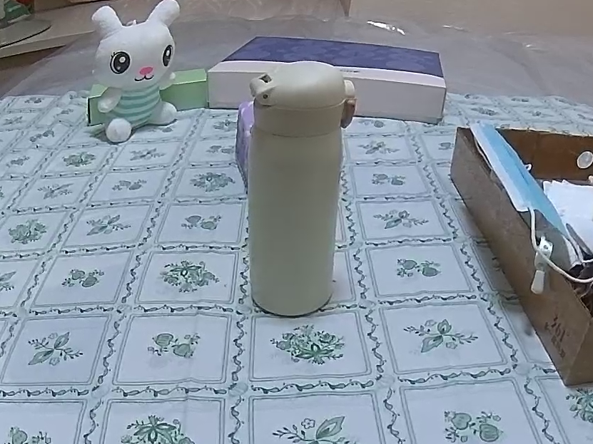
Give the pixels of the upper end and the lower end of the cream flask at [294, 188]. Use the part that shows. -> [306, 61] and [289, 315]
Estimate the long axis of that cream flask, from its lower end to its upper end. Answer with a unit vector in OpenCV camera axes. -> (0.04, -0.88, -0.47)
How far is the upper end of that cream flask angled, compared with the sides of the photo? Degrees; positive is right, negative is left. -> 4
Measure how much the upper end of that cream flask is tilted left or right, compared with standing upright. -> right by 2°
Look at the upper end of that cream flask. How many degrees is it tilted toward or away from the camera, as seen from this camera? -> toward the camera by 26°
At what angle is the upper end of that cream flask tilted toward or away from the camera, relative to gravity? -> away from the camera by 4°
